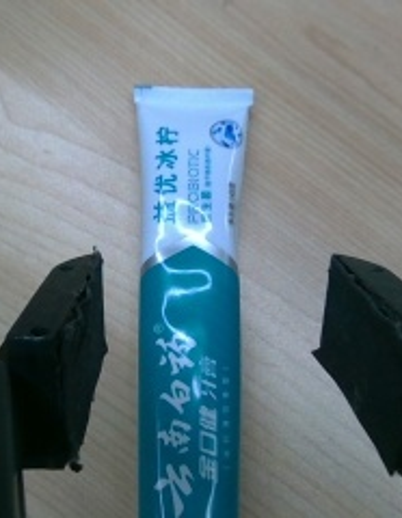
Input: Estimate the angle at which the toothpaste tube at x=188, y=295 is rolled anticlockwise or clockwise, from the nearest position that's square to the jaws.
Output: clockwise by 1°
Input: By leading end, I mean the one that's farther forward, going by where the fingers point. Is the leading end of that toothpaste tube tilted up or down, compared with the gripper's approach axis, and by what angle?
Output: up by 59°
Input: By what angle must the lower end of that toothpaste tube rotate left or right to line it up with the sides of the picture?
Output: 0°
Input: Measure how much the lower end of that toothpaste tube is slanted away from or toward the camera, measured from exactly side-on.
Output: toward by 11°
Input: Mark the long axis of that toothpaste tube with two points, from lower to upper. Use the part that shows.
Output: x=186, y=517 and x=189, y=86
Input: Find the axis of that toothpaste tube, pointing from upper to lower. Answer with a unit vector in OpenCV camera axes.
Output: (0.00, 0.97, -0.23)
